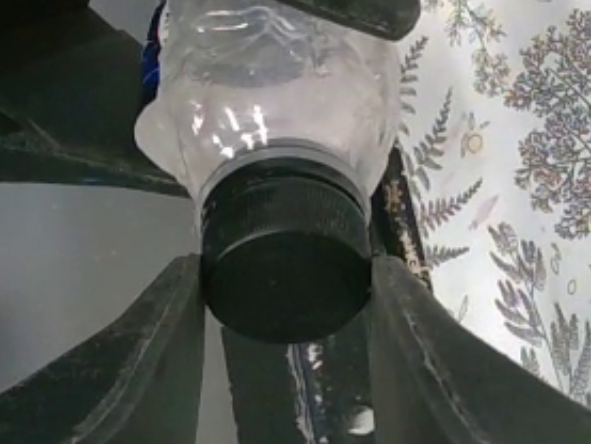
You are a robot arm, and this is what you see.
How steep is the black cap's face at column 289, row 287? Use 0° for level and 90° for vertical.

61°

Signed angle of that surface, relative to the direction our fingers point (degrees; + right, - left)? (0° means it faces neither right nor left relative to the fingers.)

0

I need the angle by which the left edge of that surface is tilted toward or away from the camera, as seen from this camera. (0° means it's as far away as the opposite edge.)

0°

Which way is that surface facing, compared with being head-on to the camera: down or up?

Down

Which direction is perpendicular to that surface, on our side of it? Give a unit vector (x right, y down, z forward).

x=0.00, y=0.62, z=-0.78

